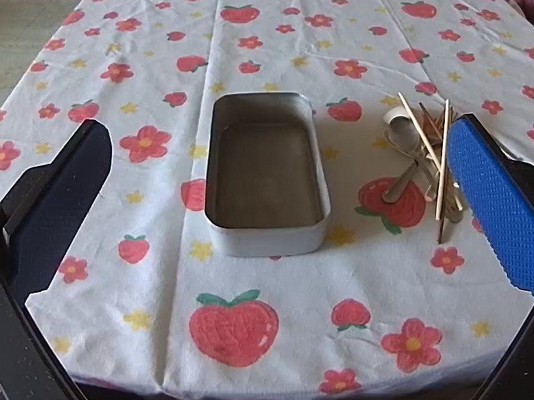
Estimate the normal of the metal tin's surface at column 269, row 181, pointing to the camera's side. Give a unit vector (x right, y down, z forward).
[-0.01, -0.60, -0.80]
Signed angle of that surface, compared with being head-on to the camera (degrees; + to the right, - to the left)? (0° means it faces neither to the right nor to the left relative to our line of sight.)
-1
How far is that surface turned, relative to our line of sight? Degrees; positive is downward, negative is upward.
-40
